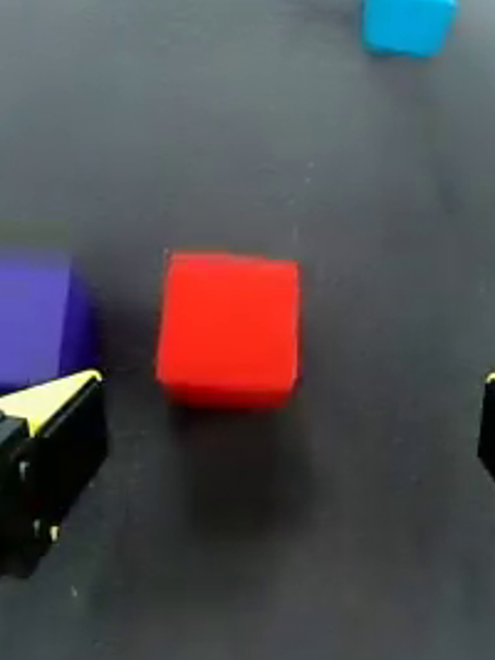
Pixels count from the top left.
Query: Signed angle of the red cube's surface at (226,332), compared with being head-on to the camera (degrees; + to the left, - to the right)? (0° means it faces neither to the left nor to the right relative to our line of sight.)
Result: -2
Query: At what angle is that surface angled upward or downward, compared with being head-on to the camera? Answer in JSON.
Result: {"direction": "up", "degrees": 17}
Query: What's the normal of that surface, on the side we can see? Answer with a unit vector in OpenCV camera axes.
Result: x=0.07, y=-0.29, z=-0.95
